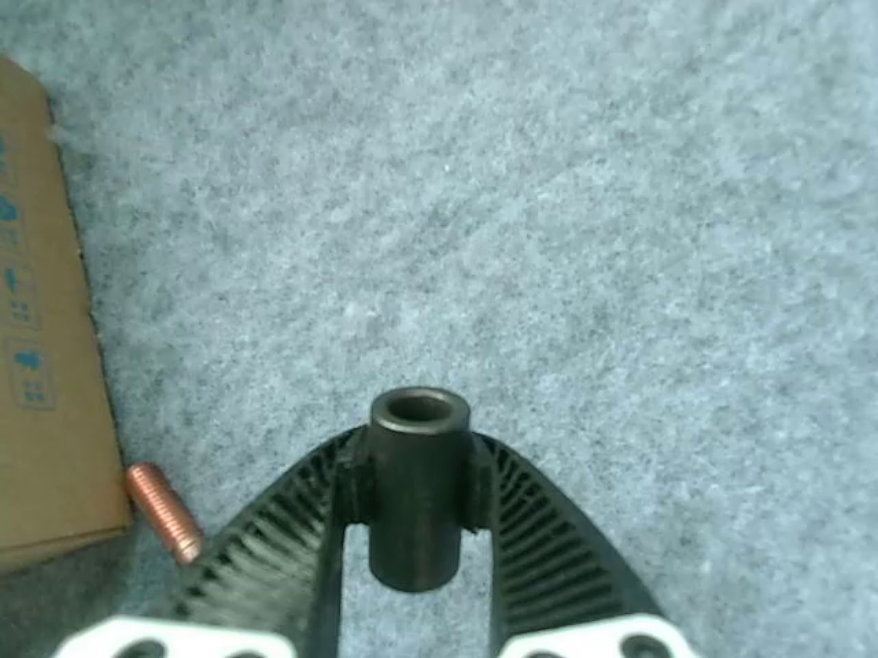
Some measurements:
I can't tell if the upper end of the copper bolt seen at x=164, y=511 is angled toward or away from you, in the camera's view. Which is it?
Away.
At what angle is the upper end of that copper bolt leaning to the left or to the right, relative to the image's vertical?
Left by 36°.
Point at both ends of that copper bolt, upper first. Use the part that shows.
x=131, y=466 and x=197, y=556
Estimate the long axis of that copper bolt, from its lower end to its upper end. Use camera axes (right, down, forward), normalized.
[-0.68, -0.65, 0.34]
